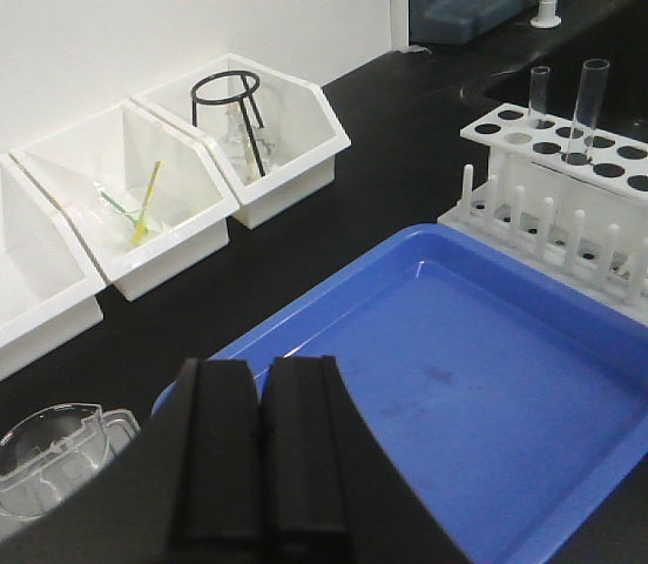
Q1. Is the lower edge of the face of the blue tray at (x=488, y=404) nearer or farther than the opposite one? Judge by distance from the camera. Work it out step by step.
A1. Normal (right, down, forward): (-0.13, -0.73, -0.67)
Result: Nearer.

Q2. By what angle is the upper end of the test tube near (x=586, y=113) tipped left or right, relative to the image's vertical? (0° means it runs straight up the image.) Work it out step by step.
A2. Ends: upper (x=597, y=59); lower (x=576, y=164)
Result: 12 degrees right.

